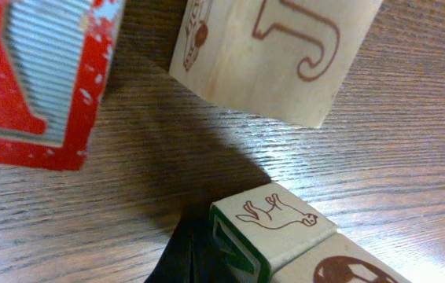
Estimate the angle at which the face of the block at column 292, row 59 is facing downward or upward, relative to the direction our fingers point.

1° up

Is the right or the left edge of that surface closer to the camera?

left

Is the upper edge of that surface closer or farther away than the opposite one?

closer

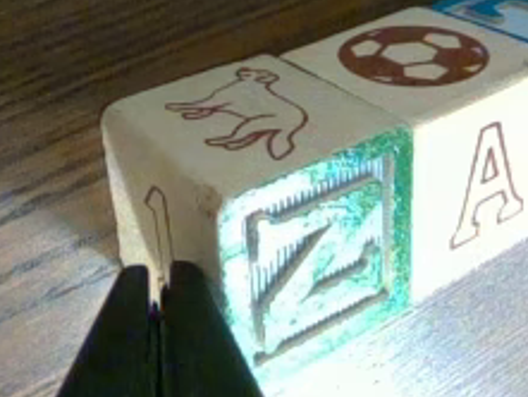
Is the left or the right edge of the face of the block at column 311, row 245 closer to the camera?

left

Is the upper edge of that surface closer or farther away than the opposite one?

closer

